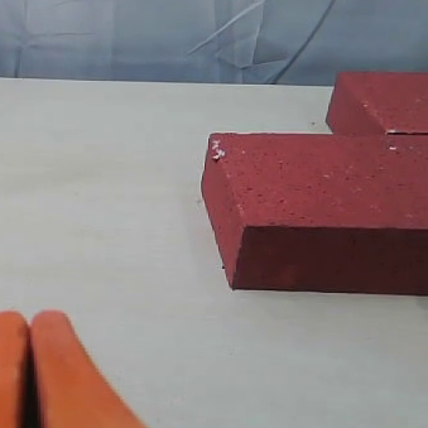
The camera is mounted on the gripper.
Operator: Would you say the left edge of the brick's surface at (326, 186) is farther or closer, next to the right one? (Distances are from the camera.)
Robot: closer
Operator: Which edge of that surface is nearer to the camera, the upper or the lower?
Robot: lower
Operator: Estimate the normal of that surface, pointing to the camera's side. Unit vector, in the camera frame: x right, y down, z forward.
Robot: x=0.13, y=-0.83, z=-0.55
